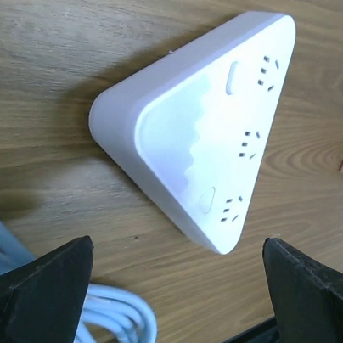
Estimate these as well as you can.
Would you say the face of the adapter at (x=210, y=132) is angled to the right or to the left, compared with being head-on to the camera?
To the right

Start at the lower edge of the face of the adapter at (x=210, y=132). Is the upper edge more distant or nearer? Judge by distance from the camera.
Nearer

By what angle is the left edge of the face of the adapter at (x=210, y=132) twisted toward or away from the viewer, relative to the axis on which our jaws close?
Toward the viewer by 48 degrees

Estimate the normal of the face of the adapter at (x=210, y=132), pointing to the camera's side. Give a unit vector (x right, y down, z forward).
[0.71, 0.27, -0.65]

